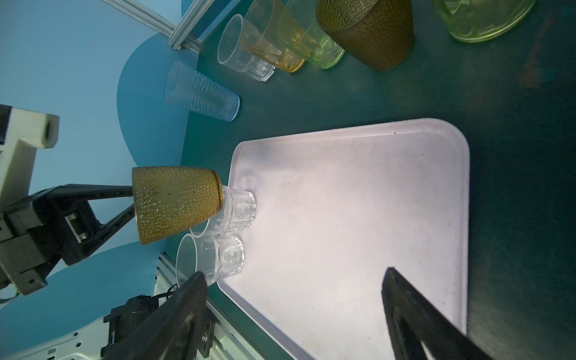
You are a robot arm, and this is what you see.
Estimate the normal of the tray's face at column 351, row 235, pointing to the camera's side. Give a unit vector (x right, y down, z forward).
(-0.70, -0.13, -0.71)

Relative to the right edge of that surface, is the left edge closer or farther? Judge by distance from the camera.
Farther

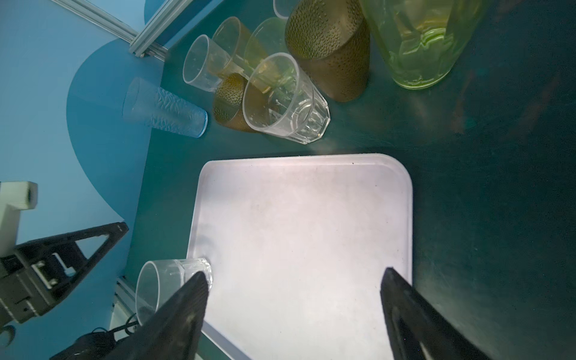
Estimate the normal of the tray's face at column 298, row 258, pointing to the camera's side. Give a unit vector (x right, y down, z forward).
(-0.60, -0.13, -0.79)

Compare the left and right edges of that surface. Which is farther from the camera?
Left

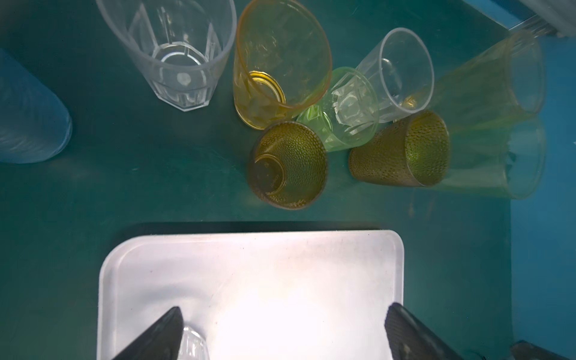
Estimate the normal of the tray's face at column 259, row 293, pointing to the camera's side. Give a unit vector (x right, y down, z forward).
(0.39, -0.07, -0.92)

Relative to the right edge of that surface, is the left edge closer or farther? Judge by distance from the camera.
Closer

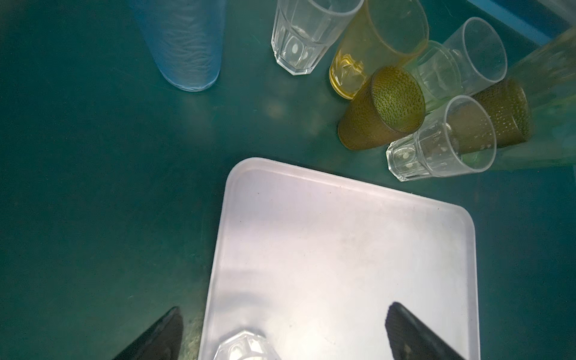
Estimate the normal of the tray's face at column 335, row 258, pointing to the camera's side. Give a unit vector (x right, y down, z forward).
(0.32, -0.20, -0.92)

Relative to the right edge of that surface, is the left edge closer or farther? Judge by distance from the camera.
Closer

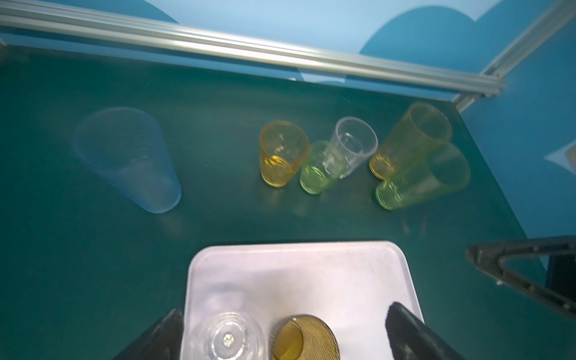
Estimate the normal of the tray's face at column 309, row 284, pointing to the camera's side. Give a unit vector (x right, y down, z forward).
(0.23, -0.48, -0.85)

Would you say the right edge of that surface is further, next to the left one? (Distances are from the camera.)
Yes

